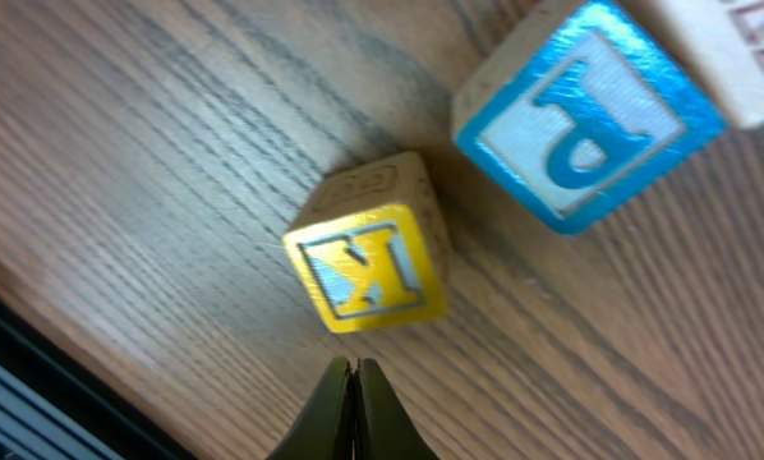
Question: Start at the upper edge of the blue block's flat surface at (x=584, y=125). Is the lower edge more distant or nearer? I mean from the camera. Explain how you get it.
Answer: Normal (right, down, forward): [-0.16, 0.50, -0.85]
Result: More distant

